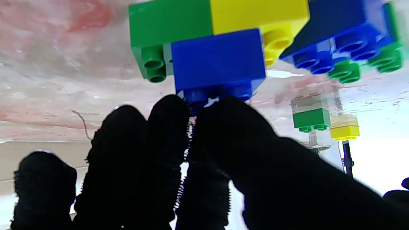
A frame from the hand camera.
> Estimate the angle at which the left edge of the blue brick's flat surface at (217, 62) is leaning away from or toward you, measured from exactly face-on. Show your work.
Normal (right, down, forward): [0.10, -0.13, -0.99]
Result: Toward me by 8 degrees.
